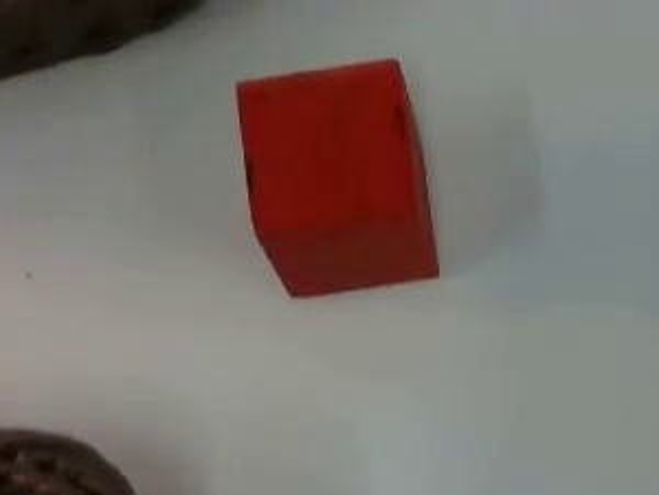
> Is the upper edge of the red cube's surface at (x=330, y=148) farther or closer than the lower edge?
farther
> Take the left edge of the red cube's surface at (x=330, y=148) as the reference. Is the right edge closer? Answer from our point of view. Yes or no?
yes
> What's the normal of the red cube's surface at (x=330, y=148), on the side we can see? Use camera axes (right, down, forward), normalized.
[-0.20, -0.44, -0.87]
